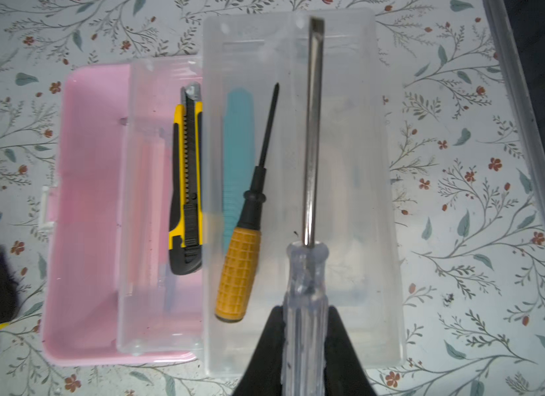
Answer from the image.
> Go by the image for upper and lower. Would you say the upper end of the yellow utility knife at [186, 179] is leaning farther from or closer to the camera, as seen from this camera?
farther
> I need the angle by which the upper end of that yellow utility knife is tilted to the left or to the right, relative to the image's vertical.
0 deg
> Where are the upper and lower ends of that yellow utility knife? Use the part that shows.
[186, 80] and [185, 274]
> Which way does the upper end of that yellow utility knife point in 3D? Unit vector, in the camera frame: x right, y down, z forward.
(-0.07, -0.98, 0.18)
